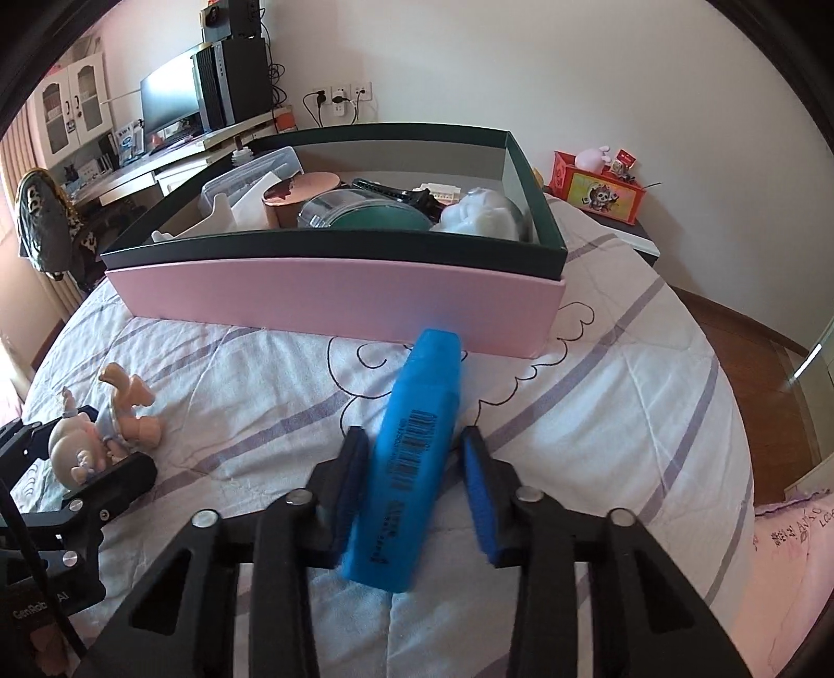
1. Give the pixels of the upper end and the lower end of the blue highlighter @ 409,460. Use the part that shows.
438,329 and 378,589
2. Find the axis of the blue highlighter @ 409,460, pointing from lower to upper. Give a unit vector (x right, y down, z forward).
(0.20, -0.81, 0.56)
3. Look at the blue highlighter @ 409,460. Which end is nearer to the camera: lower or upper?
the lower end
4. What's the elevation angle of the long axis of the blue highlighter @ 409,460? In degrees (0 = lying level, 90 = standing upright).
7°
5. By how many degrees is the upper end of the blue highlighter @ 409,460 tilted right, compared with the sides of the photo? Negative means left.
13
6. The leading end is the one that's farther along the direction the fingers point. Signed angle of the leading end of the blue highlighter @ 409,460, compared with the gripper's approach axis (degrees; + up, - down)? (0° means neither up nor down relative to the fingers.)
44
